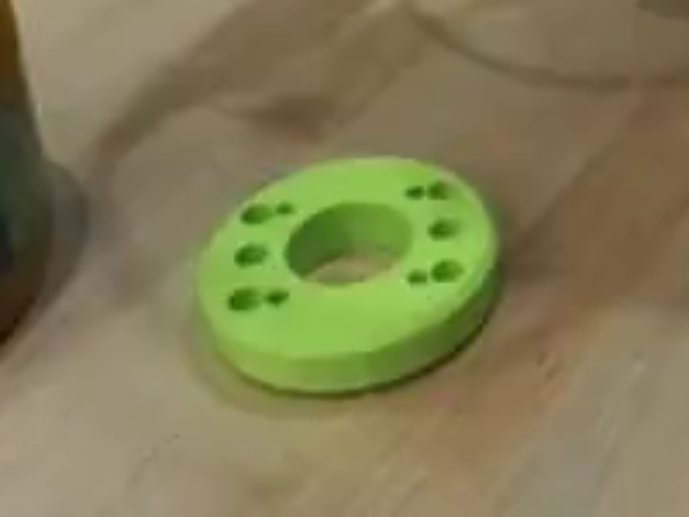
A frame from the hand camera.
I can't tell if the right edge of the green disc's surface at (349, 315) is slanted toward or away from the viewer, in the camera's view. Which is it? toward
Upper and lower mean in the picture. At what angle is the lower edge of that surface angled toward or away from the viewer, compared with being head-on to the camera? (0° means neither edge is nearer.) 45° toward
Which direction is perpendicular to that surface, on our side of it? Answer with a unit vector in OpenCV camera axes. [-0.15, -0.73, -0.66]
